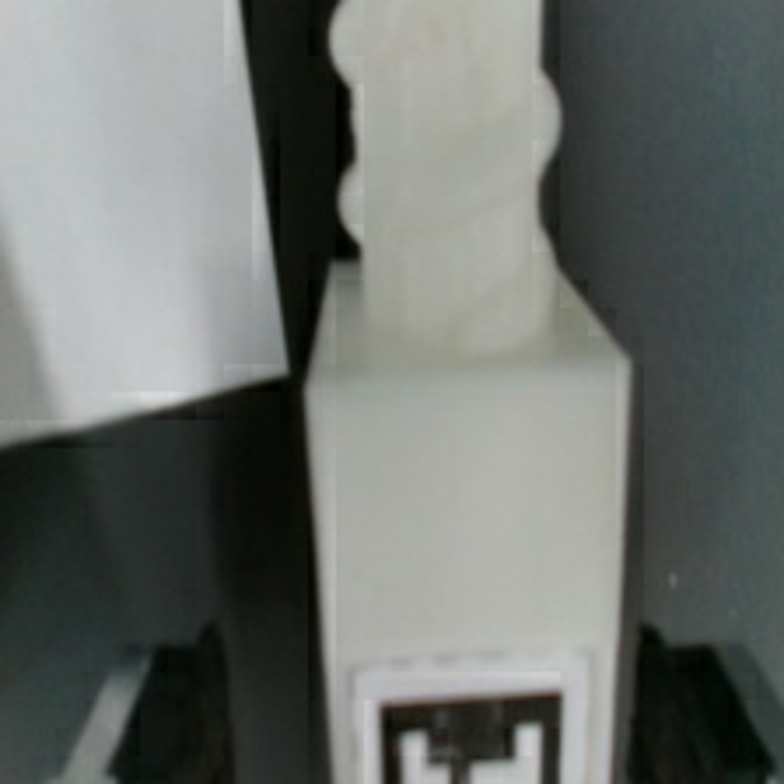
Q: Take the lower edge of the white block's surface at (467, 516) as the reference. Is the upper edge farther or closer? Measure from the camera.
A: Closer
